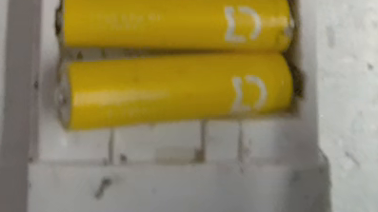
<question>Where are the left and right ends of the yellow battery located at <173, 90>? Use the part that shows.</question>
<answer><57, 97> and <293, 82></answer>
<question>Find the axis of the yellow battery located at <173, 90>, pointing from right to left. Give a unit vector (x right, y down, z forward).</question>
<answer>x=-0.95, y=0.09, z=-0.31</answer>
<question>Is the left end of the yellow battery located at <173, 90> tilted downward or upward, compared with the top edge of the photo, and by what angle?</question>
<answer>Down by 4 deg.</answer>
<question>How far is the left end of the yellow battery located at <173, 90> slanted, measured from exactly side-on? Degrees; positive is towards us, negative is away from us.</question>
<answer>18</answer>
